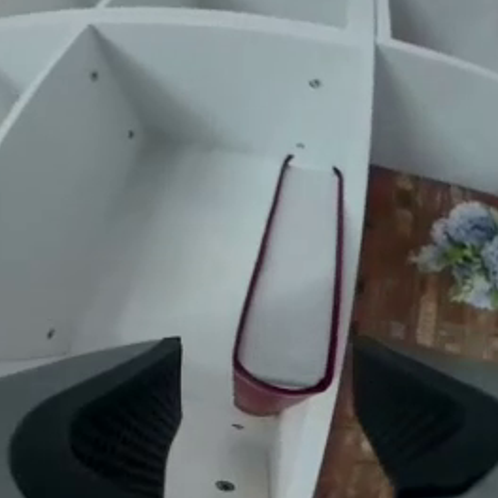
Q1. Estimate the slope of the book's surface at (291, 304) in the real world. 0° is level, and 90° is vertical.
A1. 88 degrees

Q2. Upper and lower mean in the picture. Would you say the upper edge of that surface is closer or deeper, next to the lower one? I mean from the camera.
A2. Deeper

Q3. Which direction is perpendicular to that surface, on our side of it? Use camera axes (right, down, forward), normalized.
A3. [0.00, -0.53, -0.85]

